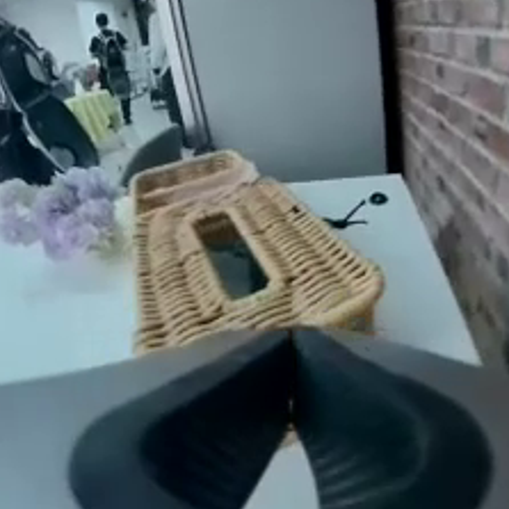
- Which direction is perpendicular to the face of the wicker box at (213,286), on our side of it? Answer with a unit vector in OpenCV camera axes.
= x=-0.18, y=-0.76, z=-0.63
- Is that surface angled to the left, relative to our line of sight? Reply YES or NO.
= YES
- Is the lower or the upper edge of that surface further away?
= The upper edge.
